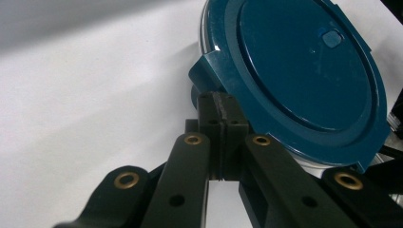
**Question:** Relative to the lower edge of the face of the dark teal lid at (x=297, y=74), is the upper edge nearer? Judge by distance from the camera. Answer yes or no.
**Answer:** no

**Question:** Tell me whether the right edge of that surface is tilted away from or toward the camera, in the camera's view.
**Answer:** away

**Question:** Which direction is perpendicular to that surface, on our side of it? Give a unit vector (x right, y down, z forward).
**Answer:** [0.35, -0.31, -0.88]

